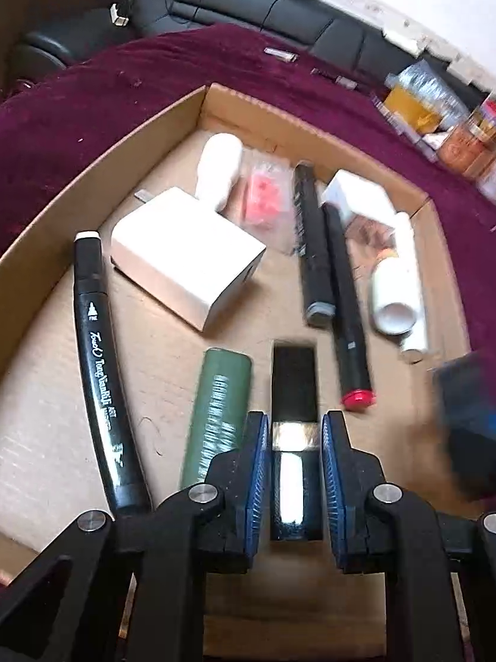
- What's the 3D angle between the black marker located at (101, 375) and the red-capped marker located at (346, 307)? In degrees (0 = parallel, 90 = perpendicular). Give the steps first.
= Ends: upper (86, 232); lower (136, 514)
Axis, lower to upper (right, down, forward): x=-0.31, y=-0.86, z=0.41
Other ends: upper (330, 202); lower (358, 413)
Other axis, lower to upper: x=0.04, y=-0.84, z=0.54
Result: 22 degrees
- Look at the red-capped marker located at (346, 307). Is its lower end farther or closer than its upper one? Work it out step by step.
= Ends: lower (358, 413); upper (330, 202)
Axis, upper to lower (right, down, forward): x=-0.04, y=0.84, z=-0.54
Result: Closer
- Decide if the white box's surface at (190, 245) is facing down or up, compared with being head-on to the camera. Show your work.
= Normal (right, down, forward): x=0.32, y=-0.49, z=-0.81
Result: Up
